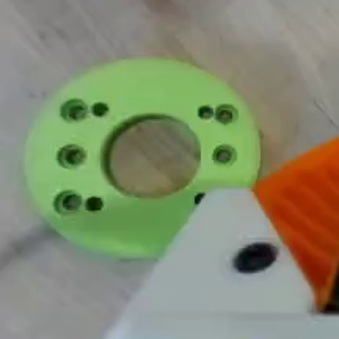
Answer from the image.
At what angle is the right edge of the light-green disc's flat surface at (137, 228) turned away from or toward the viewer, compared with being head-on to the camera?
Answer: Toward by 3°.
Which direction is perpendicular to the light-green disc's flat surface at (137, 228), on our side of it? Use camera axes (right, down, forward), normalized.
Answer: x=-0.02, y=-0.02, z=-1.00
